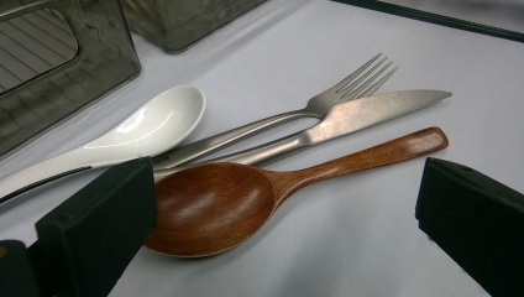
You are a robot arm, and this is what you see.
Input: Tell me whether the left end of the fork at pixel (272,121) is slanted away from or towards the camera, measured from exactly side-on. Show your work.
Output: Ends: left (153,167); right (399,72)
Axis, right to left (right, down, forward): (-0.85, 0.36, -0.38)
Result: towards
